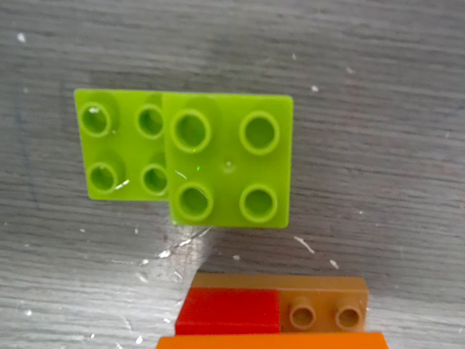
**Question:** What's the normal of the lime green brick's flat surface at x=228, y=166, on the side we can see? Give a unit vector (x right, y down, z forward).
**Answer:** [-0.17, 0.20, -0.96]

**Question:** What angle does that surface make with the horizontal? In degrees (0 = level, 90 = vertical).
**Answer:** 2°

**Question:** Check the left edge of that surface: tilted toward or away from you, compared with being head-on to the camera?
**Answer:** Away

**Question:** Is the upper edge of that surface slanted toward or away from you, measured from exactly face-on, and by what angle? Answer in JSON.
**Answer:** {"direction": "toward", "degrees": 11}

